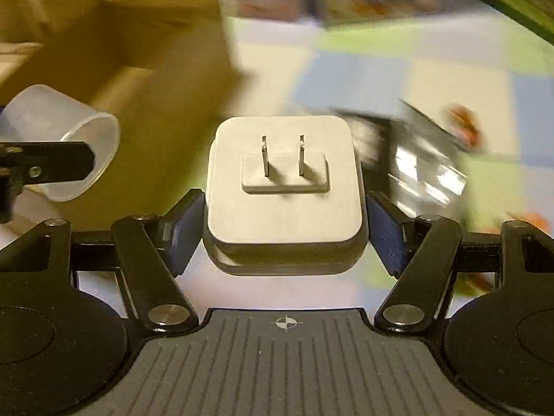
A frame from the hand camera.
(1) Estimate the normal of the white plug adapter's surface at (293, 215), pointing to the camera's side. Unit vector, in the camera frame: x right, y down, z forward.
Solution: x=-0.06, y=-0.48, z=-0.88
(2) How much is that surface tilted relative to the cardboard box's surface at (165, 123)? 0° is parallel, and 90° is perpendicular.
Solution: 86°
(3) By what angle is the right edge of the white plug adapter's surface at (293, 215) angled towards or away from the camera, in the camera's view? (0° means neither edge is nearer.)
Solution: Towards by 2°
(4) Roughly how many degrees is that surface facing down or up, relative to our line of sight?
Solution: Up by 27°
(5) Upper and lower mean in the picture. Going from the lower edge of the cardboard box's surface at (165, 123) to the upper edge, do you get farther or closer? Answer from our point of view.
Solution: Closer
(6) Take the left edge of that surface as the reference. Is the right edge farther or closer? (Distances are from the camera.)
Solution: Farther
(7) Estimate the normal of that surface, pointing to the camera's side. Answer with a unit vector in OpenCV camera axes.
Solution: x=0.95, y=0.18, z=-0.24
